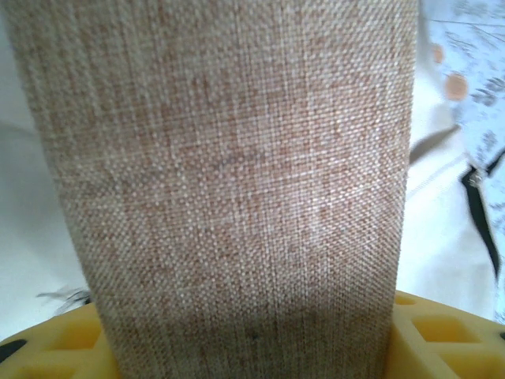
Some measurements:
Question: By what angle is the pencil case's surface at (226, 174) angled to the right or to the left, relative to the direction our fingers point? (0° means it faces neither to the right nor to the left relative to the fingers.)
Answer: right by 7°

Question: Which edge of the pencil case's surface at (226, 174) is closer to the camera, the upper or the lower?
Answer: upper

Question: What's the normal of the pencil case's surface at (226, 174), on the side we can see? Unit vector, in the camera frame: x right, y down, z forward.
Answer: (0.11, 0.20, -0.97)

